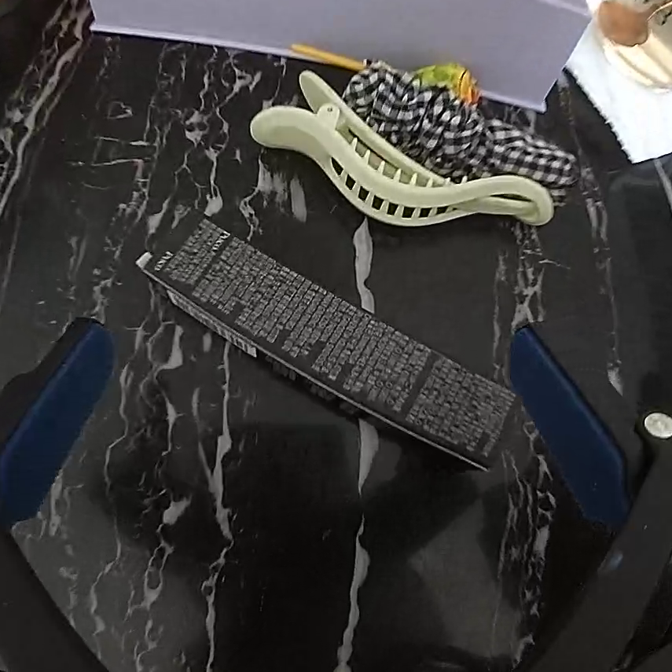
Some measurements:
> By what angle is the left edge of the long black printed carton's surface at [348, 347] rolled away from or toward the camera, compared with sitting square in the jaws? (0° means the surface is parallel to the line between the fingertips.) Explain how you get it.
Normal (right, down, forward): [0.11, -0.22, -0.97]
Line between the fingertips: [1.00, -0.01, 0.08]
Result: 2° toward
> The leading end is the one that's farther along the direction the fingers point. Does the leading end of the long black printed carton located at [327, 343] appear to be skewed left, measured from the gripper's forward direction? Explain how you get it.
Ends: left [154, 234]; right [507, 437]
Axis, right to left (right, down, forward): [-0.86, -0.51, 0.02]
Fingers: [-0.07, -0.55, 0.83]
Result: Yes
